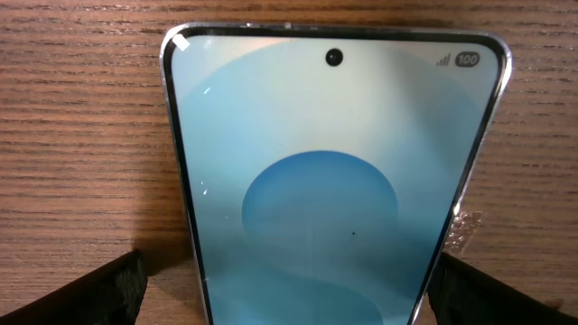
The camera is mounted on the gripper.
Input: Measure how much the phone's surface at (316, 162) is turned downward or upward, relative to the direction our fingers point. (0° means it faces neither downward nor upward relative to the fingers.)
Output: downward by 2°
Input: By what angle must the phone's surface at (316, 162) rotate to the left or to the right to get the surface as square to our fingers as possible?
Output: 0°
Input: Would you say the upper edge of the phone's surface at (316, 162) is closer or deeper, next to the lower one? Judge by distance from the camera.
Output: closer
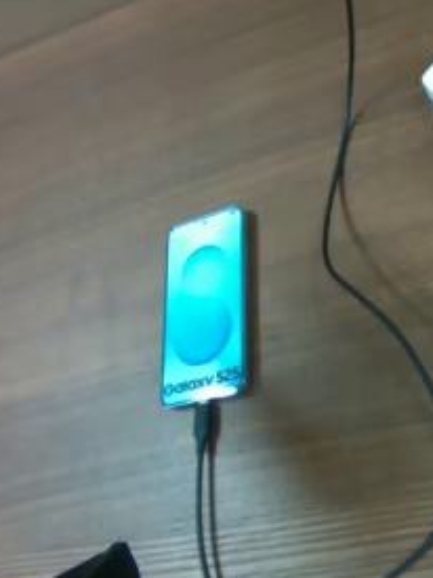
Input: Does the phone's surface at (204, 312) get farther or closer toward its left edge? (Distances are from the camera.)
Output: farther
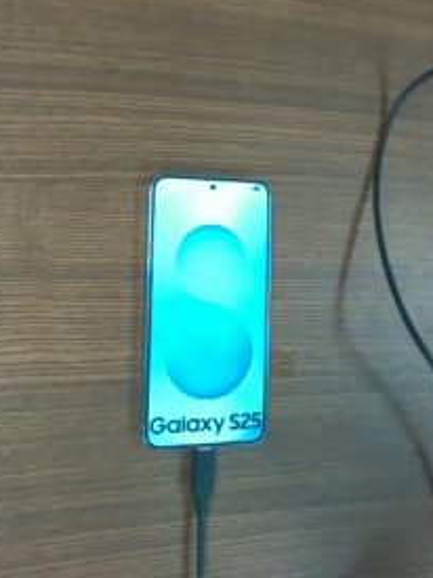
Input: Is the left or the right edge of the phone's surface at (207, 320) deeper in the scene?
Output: the right edge
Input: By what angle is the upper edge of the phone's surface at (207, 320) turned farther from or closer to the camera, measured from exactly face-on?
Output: closer to the camera by 6°
